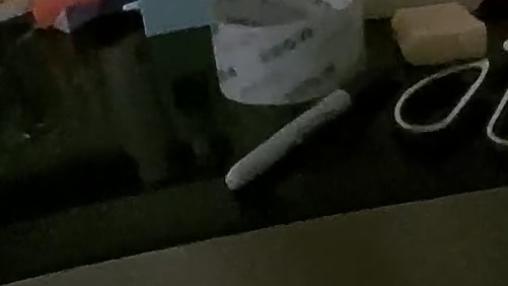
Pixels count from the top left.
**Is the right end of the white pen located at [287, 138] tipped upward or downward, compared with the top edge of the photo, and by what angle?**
up by 37°

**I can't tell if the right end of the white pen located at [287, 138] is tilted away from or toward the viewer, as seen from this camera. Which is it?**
away

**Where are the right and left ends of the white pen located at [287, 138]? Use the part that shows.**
[349, 93] and [226, 186]

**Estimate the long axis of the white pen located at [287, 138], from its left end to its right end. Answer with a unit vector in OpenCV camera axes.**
(0.66, -0.48, 0.58)

